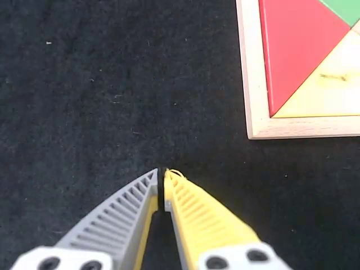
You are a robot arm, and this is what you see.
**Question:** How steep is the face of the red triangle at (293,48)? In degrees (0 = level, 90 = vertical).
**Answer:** 2°.

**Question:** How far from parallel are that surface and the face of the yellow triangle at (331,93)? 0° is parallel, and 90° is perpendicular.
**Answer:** 3°.

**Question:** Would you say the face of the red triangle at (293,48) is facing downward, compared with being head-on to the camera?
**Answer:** No.

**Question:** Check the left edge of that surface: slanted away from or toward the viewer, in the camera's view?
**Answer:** Toward the viewer.

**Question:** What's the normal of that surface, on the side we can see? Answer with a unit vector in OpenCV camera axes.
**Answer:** x=0.07, y=-0.07, z=-0.99

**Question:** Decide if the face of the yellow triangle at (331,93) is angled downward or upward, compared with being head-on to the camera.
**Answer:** Upward.

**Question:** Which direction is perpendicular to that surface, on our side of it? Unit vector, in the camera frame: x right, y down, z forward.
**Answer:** x=0.03, y=-0.10, z=-0.99

